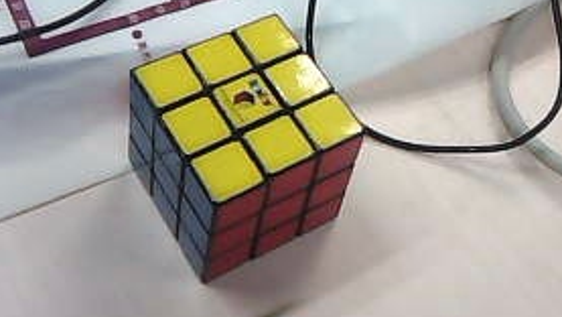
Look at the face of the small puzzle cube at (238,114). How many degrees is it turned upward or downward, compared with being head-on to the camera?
upward by 34 degrees
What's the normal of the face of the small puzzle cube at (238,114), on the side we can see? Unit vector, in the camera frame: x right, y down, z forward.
[0.11, -0.51, -0.85]
